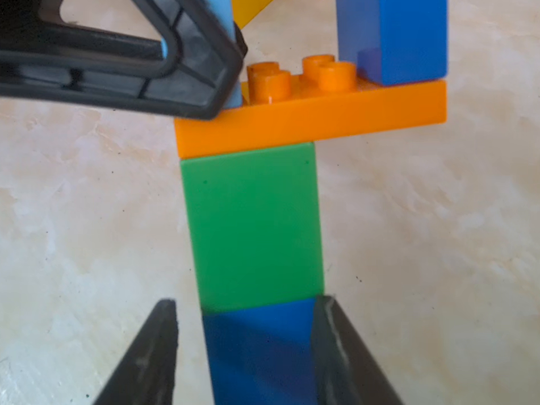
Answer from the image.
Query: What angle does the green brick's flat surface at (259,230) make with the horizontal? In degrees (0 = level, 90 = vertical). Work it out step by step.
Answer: Normal (right, down, forward): [0.18, 0.43, -0.89]
Up: [-0.04, -0.35, -0.94]
Result: 48 degrees
